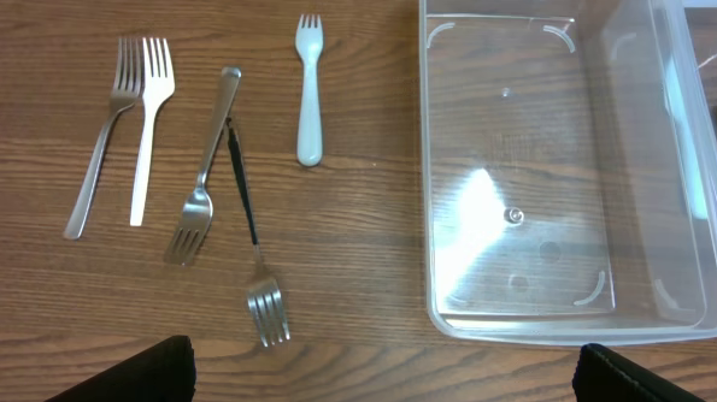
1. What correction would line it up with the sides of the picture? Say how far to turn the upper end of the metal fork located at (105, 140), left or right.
turn it left by 20 degrees
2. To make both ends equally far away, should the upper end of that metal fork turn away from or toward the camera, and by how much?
turn it toward the camera by 16 degrees
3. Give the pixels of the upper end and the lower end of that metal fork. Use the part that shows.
(140, 43) and (69, 239)
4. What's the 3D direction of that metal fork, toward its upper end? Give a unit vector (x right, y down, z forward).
x=0.17, y=-0.95, z=0.27
